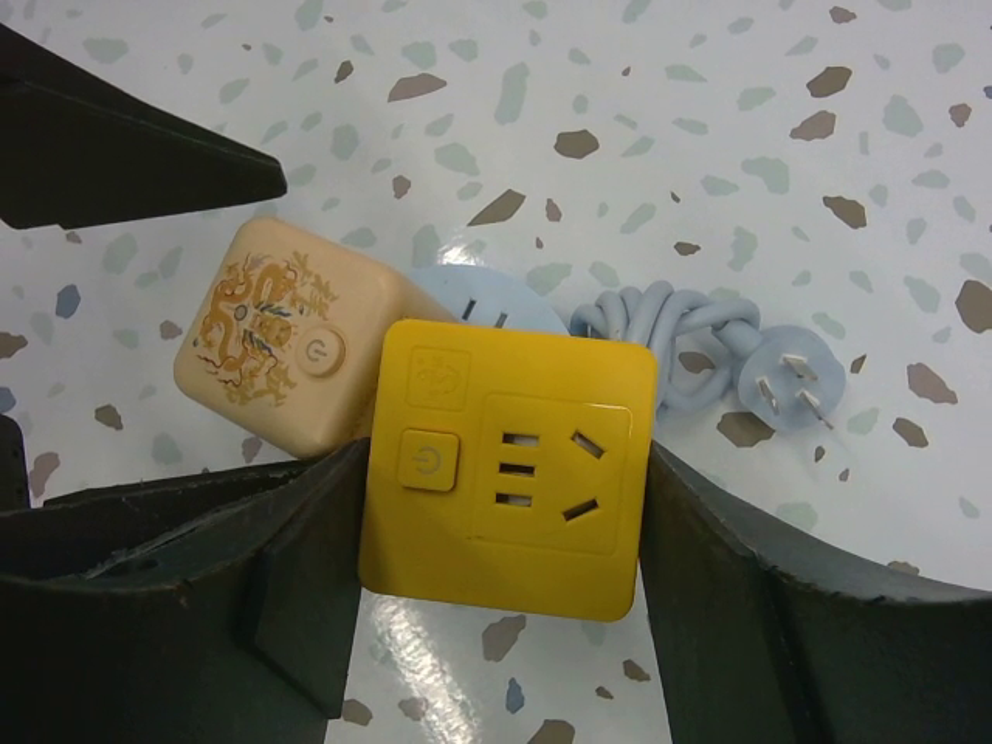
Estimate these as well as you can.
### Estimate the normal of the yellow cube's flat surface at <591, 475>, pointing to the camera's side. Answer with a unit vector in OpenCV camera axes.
x=-0.06, y=-0.07, z=-1.00

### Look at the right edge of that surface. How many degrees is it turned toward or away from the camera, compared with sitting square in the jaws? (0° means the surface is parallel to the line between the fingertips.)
2 deg toward.

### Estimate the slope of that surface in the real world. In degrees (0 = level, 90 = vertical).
9 deg.

